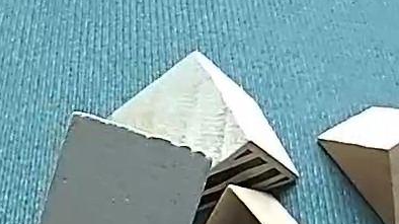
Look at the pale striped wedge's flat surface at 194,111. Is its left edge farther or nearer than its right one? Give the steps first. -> Normal (right, down, forward): x=-0.42, y=-0.34, z=-0.84
Result: Farther
